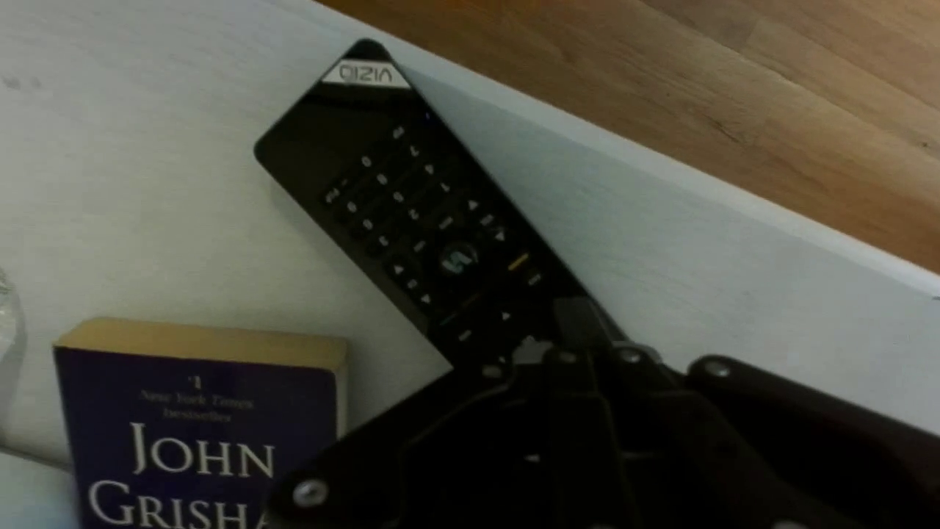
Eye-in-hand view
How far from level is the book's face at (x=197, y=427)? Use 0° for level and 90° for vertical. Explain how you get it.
Normal (right, down, forward): (-0.03, 0.26, -0.96)
Up: (-0.03, 0.27, -0.96)
Result: 0°

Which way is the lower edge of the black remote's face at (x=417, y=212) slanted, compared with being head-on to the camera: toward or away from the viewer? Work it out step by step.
Normal (right, down, forward): (-0.02, 0.27, -0.96)
Result: away from the viewer

